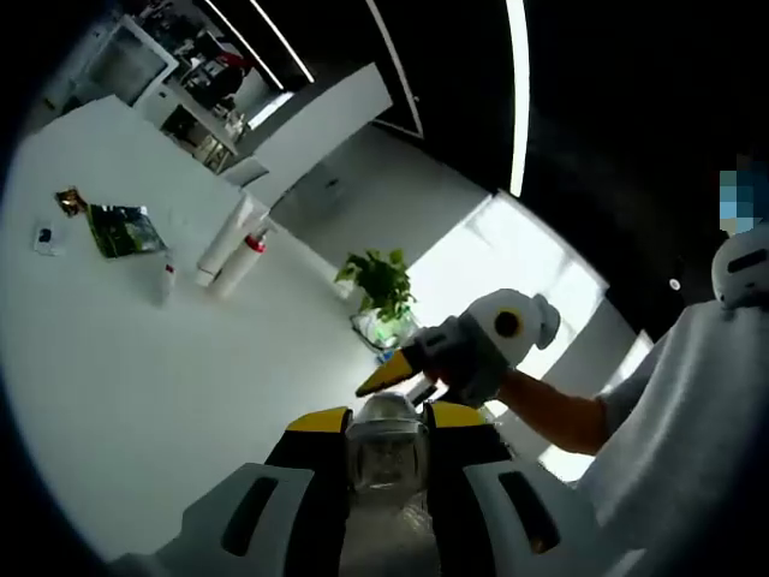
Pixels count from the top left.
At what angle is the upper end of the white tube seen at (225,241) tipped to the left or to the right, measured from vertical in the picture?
right by 36 degrees
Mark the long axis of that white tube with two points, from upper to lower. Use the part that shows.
(257,200) and (198,283)
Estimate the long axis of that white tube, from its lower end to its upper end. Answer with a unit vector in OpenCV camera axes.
(0.70, -0.71, -0.06)
